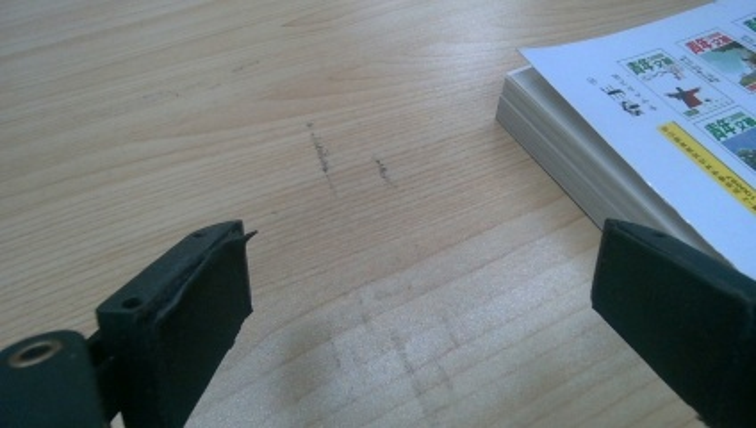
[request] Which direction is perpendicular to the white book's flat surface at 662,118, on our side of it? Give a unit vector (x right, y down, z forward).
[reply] [0.08, -0.53, -0.84]
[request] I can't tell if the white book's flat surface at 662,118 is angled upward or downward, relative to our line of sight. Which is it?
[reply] up
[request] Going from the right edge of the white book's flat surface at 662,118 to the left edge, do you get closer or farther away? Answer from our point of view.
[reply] closer
